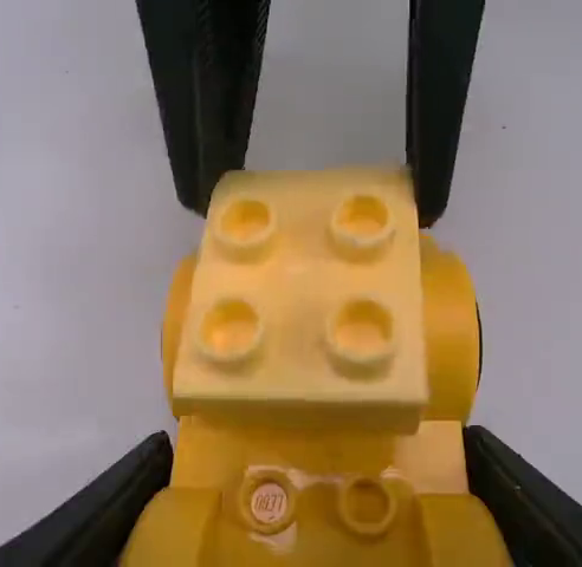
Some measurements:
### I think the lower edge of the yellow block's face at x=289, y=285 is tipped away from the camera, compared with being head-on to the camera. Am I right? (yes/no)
no

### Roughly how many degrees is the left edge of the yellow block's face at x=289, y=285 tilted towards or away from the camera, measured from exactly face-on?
away from the camera by 5°

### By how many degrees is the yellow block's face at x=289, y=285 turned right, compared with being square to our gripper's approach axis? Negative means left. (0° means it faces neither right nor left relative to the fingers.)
-2

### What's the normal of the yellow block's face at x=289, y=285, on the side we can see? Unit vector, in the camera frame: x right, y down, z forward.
(-0.08, -0.32, -0.94)

